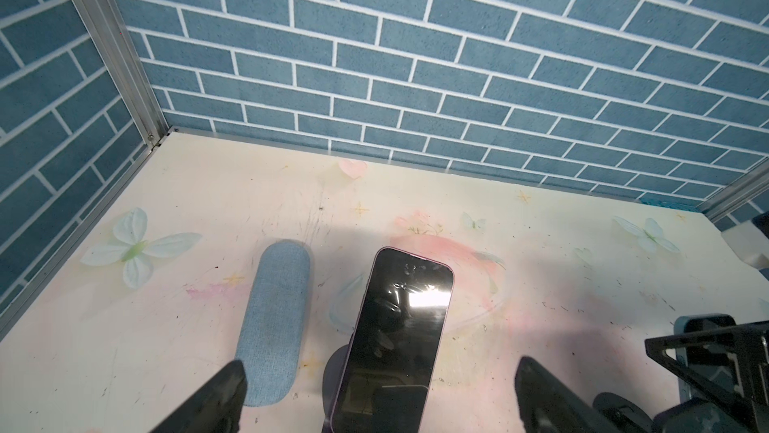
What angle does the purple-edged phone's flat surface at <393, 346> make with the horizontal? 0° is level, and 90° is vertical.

34 degrees

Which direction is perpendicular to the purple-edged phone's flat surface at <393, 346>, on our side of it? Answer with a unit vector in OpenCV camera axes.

[0.08, -0.12, -0.99]

